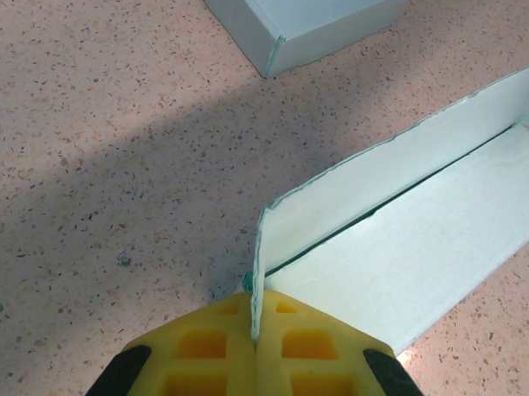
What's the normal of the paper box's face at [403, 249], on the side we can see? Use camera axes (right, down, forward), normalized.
[0.28, -0.32, -0.91]
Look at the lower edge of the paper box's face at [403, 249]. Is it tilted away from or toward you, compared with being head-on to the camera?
Toward.
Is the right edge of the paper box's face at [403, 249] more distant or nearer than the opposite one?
More distant.
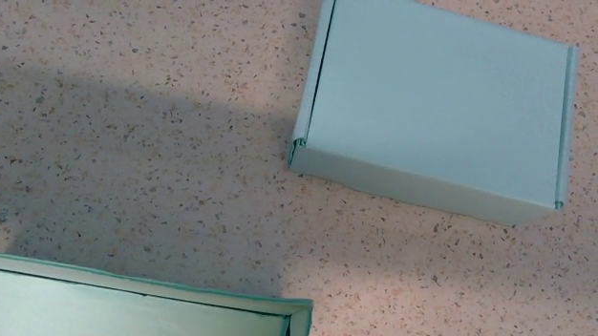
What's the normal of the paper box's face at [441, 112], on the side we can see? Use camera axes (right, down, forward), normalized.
[0.12, -0.31, -0.94]
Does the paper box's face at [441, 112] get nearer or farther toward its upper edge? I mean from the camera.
Farther.
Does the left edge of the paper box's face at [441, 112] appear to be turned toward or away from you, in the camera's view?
Toward.
